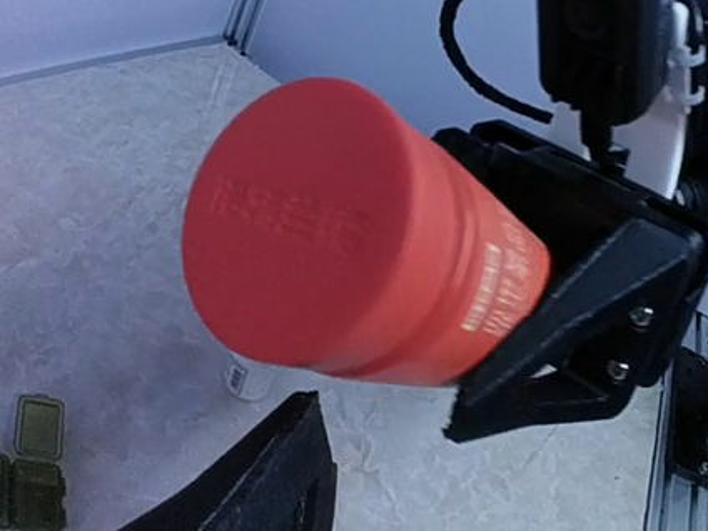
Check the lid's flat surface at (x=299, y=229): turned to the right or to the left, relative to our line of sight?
to the left
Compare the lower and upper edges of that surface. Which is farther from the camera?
the upper edge
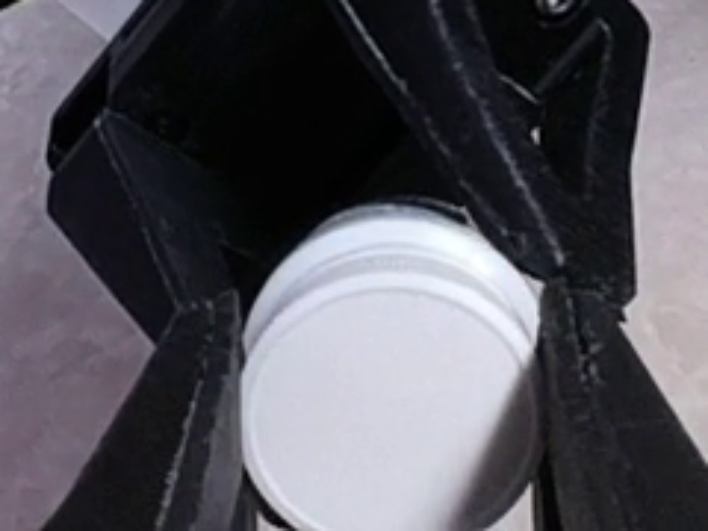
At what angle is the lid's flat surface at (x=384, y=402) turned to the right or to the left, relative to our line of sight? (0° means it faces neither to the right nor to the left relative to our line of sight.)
to the left by 3 deg
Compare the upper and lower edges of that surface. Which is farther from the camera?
the lower edge
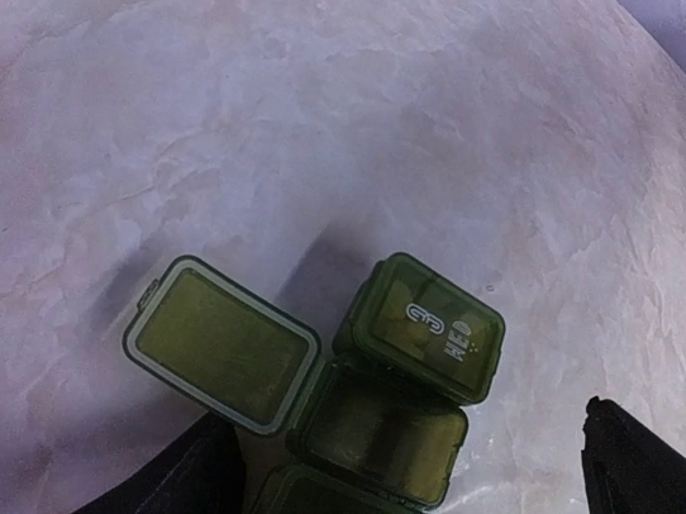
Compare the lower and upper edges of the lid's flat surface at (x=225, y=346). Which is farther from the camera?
the upper edge
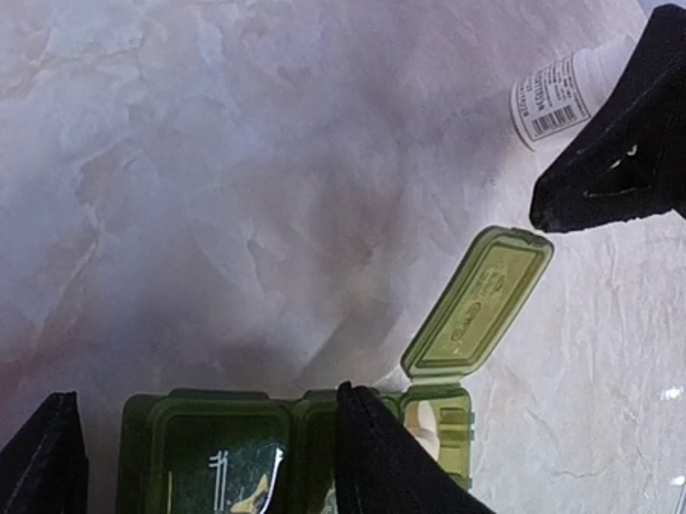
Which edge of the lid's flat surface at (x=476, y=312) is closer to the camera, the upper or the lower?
the upper edge
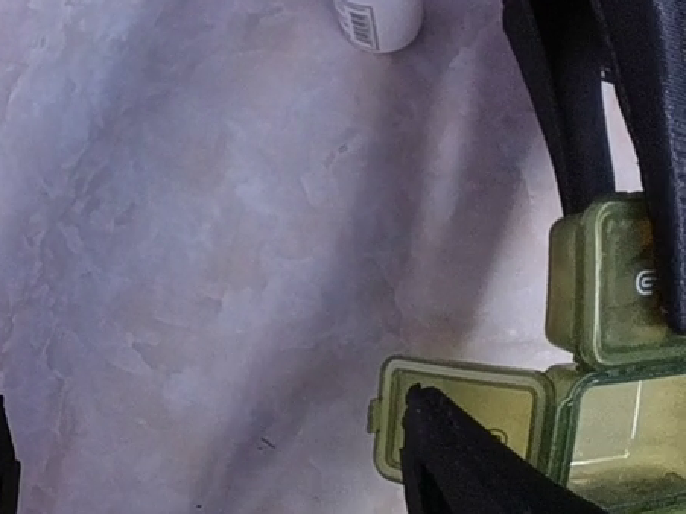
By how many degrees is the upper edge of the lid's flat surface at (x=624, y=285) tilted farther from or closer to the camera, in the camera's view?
closer to the camera by 4 deg
